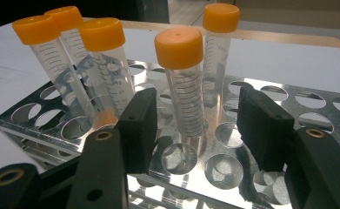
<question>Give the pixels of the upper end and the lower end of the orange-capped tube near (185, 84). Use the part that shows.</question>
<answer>(177, 27) and (192, 138)</answer>
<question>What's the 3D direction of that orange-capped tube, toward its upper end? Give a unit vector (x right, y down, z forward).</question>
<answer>[-0.16, -0.71, -0.68]</answer>
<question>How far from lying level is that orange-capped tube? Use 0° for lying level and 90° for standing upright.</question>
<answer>86°.</answer>
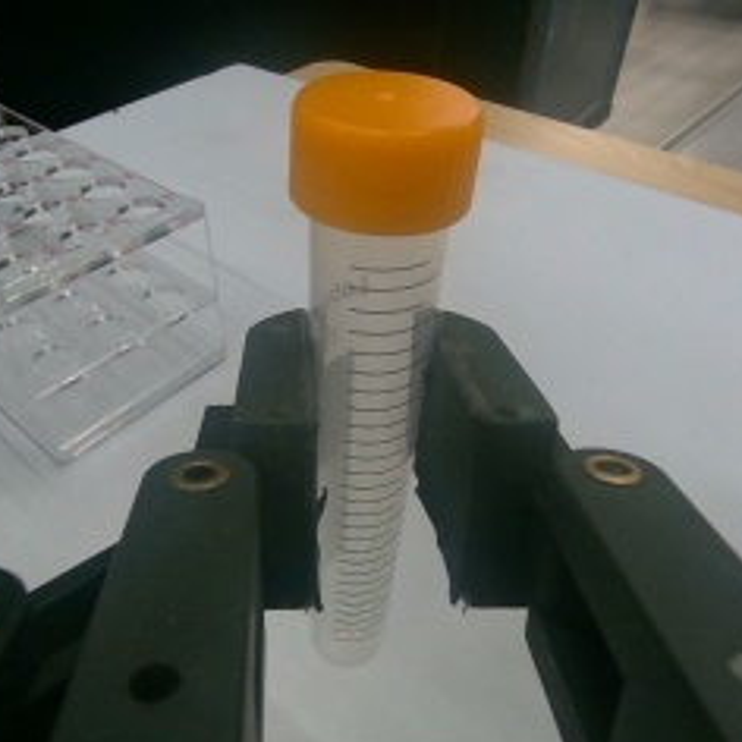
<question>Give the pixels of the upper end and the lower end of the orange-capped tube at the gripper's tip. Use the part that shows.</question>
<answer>(388, 73) and (350, 665)</answer>
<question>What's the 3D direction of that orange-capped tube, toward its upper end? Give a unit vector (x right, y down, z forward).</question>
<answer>[0.05, -0.76, -0.65]</answer>
